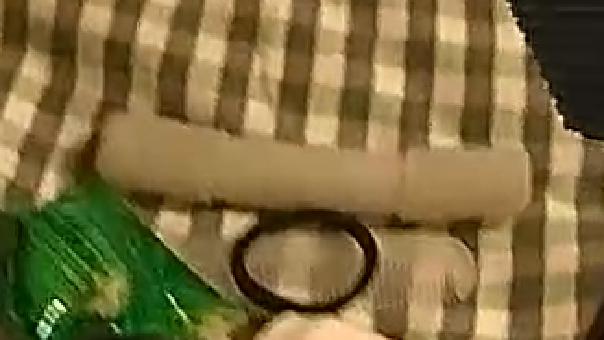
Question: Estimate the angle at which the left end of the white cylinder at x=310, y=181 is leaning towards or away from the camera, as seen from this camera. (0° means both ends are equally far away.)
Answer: Away from the camera by 3 degrees

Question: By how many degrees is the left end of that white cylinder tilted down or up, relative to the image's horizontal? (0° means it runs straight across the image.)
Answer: Up by 5 degrees

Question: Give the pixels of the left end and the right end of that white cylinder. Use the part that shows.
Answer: x=93, y=151 and x=529, y=192

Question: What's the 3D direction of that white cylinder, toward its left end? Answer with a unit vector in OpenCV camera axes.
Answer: [-0.99, -0.14, 0.05]

